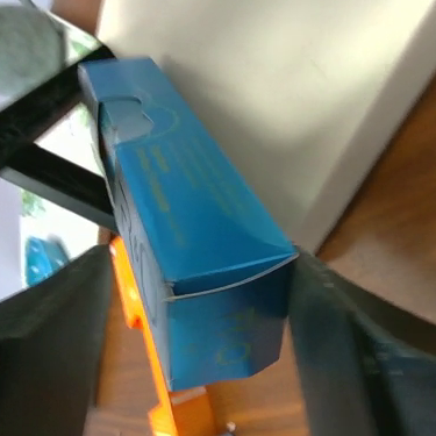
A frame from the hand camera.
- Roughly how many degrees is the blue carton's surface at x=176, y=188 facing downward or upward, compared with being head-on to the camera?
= up by 56°
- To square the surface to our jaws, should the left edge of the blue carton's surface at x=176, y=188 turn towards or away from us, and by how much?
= turn it away from us by 2°
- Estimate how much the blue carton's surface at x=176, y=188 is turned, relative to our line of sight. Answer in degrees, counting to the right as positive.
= 0
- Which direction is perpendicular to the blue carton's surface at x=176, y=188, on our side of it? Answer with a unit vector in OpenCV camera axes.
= (0.05, -0.79, -0.61)
